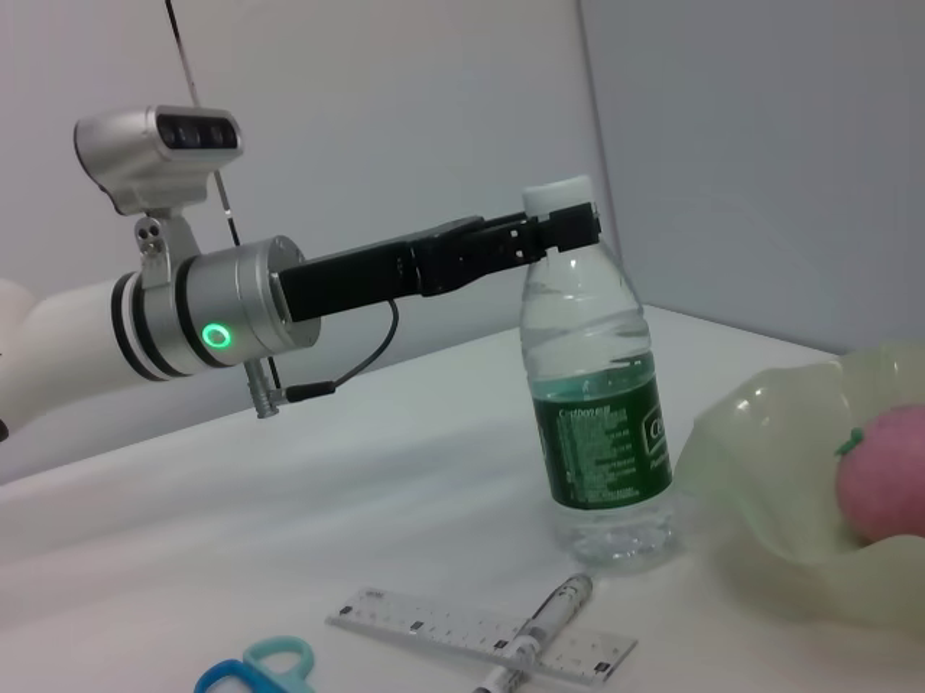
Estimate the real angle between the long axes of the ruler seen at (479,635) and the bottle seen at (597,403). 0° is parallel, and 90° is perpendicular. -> 90°
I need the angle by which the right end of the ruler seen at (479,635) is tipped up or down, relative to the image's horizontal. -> down by 12°
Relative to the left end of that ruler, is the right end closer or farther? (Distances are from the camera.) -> closer
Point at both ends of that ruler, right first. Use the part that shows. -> (632,669) and (330,604)
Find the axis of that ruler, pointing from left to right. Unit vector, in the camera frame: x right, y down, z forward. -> x=0.78, y=-0.03, z=-0.62
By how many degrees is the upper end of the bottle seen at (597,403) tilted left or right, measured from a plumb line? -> right by 1°
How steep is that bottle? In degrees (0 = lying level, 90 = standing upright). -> 82°
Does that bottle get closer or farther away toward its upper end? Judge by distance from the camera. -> closer
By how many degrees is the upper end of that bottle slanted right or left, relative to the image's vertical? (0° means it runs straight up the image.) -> left by 8°
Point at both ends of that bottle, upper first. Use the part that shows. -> (575,245) and (620,568)
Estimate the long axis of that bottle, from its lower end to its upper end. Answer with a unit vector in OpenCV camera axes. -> x=-0.16, y=-0.98, z=-0.14
